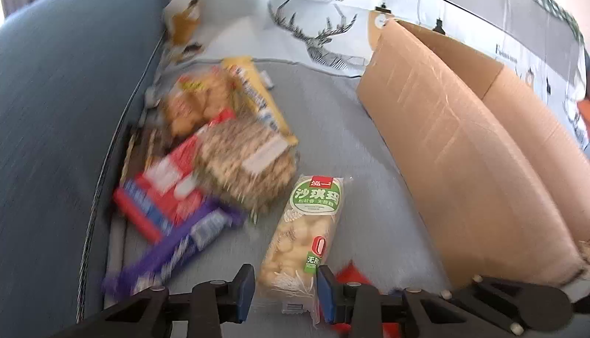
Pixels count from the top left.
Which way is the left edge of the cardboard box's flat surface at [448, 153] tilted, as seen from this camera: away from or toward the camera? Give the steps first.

Normal (right, down, forward): [-0.96, 0.04, -0.26]
Result: away

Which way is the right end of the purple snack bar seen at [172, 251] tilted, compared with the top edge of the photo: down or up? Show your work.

Ends: right [235, 201]; left [111, 302]
Result: up

